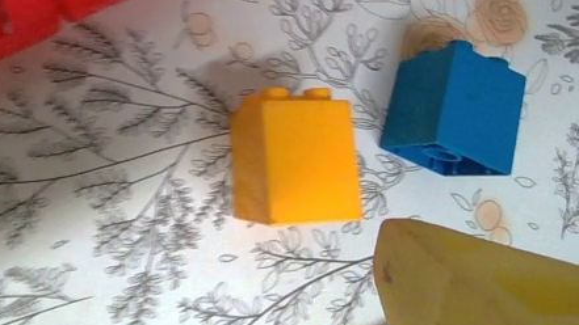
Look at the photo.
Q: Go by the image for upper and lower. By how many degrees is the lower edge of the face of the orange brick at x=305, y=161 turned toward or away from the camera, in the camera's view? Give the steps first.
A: Normal (right, down, forward): x=0.41, y=-0.06, z=-0.91
Result: Toward by 4°.
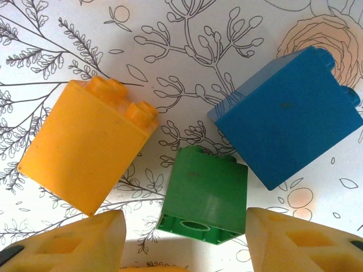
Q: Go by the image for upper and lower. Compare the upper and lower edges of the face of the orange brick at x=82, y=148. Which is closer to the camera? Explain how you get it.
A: Normal (right, down, forward): x=-0.02, y=0.19, z=-0.98
Result: Upper.
